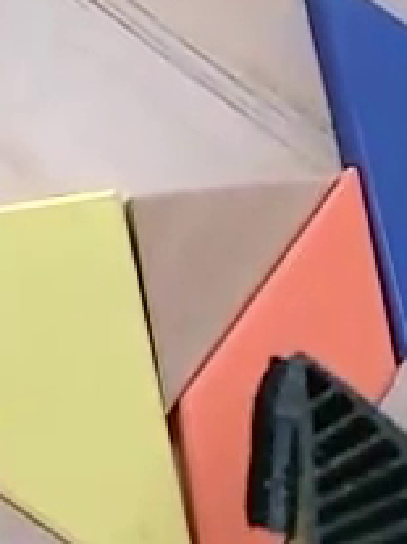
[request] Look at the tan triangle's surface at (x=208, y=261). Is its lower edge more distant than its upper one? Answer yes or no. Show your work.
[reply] Normal (right, down, forward): (0.19, -0.16, -0.97)
Result: No.
